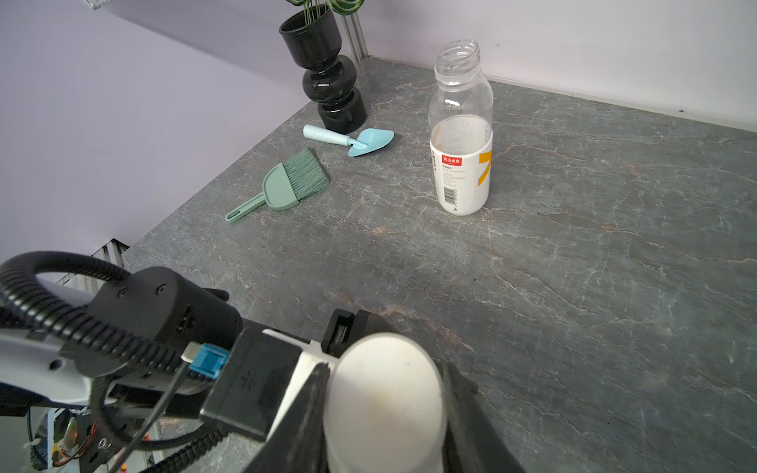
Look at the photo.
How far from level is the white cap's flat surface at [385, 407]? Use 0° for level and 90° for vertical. 15 deg
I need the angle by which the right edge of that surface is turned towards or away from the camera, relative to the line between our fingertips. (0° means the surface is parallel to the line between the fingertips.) 0 deg
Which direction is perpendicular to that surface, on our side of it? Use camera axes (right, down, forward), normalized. [-0.01, -0.51, -0.86]
